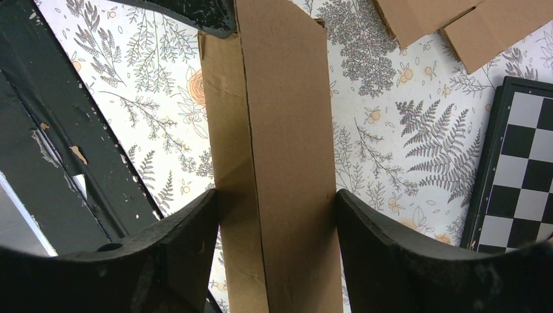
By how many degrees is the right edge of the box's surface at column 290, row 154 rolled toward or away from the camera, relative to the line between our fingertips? away by 49 degrees
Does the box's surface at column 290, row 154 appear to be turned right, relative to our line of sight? yes
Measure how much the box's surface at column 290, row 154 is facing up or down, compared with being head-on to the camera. up by 2 degrees
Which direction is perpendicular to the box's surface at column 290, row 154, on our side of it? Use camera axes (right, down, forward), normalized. x=0.74, y=-0.02, z=-0.68
